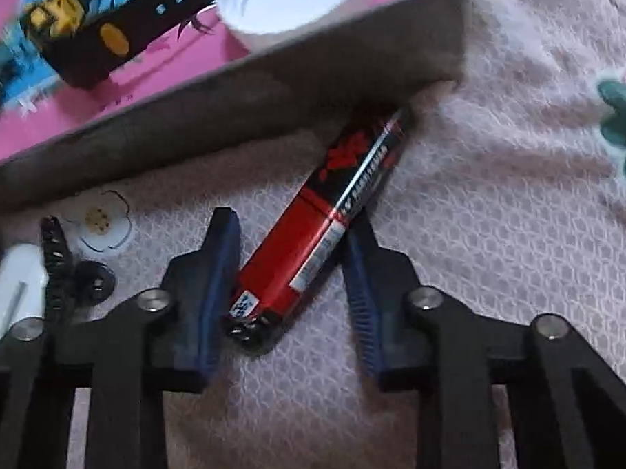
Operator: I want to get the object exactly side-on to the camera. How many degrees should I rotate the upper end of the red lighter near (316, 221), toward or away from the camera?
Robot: turn it toward the camera by 9 degrees
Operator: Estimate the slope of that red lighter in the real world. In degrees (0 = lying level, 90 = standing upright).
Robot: 6 degrees
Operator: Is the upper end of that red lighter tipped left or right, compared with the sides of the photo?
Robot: right
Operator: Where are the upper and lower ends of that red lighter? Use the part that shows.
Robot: (397, 100) and (231, 338)
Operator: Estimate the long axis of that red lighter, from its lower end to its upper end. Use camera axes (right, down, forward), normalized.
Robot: [0.56, -0.82, 0.11]
